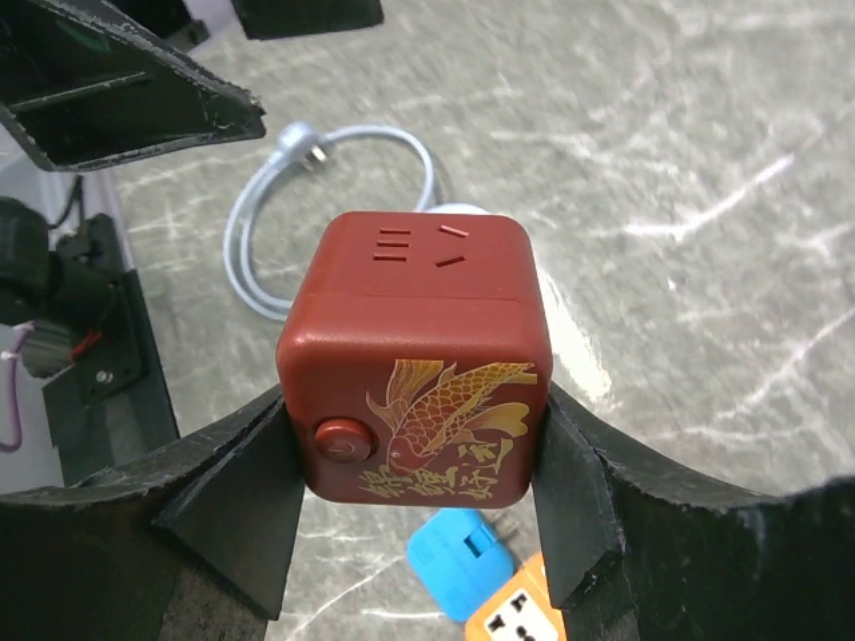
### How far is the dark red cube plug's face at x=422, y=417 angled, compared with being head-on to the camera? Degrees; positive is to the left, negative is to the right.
5

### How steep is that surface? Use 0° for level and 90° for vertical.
55°

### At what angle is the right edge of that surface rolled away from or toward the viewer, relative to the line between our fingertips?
2° toward

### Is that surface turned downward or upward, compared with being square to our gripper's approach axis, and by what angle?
13° up

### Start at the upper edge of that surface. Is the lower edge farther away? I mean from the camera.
yep

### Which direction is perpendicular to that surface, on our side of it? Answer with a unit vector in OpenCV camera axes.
(-0.05, 0.61, -0.79)

